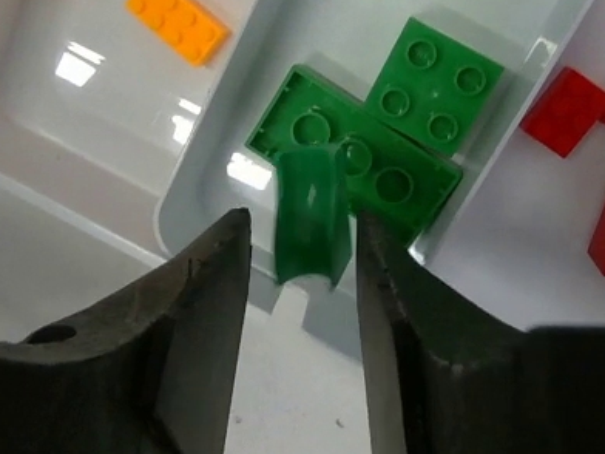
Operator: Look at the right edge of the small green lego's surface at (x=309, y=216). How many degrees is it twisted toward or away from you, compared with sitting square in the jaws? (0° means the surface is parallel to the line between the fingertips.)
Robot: 12° toward me
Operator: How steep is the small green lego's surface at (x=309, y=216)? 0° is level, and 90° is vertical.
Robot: 18°
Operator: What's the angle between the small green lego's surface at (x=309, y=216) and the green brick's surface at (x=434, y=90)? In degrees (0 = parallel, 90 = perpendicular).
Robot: 15°
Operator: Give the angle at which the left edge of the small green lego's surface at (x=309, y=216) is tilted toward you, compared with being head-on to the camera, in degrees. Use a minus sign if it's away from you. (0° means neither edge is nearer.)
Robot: -14
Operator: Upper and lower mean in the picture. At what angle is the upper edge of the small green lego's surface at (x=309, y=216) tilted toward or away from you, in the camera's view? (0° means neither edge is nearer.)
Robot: 2° toward me
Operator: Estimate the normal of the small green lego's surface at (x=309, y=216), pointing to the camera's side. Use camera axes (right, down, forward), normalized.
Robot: (-0.25, 0.05, -0.97)
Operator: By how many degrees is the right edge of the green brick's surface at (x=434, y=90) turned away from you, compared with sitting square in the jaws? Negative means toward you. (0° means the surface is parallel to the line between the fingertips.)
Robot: -8
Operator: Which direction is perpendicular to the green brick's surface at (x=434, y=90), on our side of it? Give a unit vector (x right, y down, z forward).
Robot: (-0.18, 0.31, -0.94)
